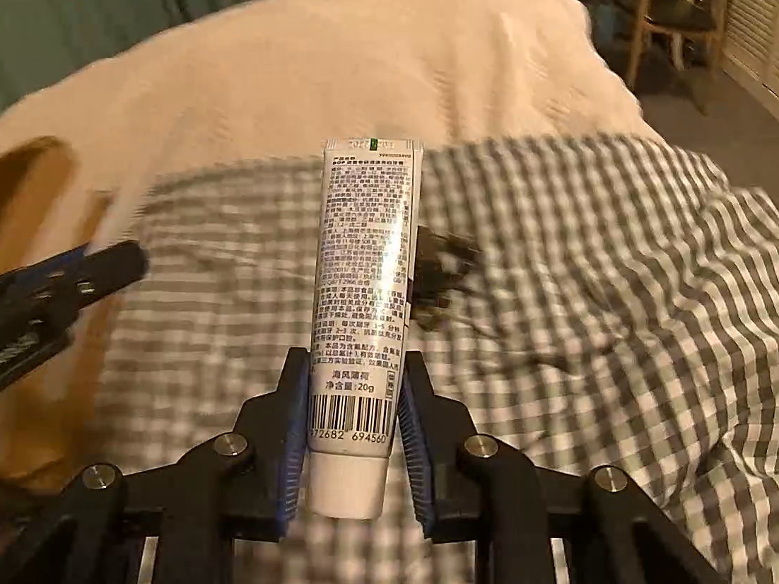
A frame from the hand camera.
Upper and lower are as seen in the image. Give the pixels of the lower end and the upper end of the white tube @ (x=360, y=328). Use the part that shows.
(x=343, y=518) and (x=376, y=137)
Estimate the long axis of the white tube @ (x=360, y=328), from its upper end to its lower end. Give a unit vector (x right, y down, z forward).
[-0.08, 0.99, -0.09]
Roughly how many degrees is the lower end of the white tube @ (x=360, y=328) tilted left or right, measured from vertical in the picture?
Left by 5°.
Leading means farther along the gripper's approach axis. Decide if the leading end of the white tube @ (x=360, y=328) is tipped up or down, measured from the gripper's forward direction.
Up.
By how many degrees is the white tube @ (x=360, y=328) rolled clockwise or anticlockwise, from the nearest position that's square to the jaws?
Clockwise by 5°.
